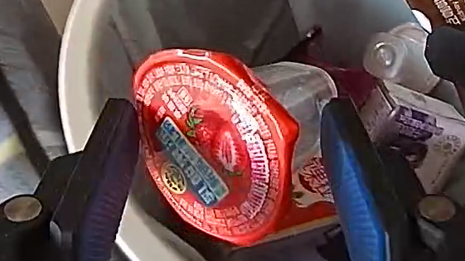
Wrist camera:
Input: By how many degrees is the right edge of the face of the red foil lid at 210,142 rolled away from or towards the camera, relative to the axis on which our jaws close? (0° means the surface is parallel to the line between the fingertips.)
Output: Towards by 33°
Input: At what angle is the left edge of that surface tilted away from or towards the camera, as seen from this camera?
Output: Away by 35°
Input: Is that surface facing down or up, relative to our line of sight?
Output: Down
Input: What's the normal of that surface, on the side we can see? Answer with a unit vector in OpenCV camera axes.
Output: [-0.53, 0.24, -0.82]
